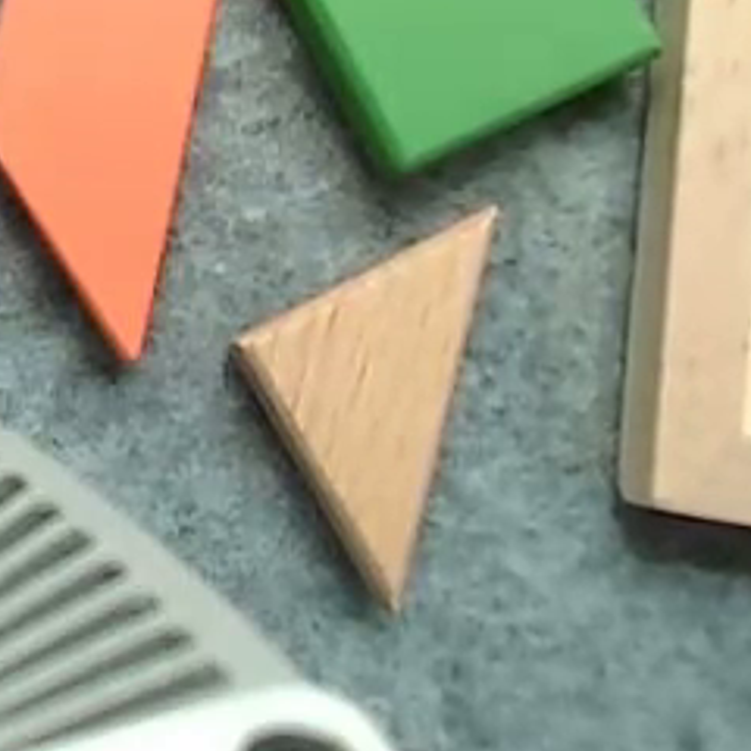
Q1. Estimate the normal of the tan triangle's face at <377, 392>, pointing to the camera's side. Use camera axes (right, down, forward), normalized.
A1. (0.28, 0.00, -0.96)

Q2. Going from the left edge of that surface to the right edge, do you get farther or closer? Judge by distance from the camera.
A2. Farther.

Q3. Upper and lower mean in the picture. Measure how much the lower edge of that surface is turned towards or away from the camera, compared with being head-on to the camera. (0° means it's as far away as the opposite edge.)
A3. Away by 1°.

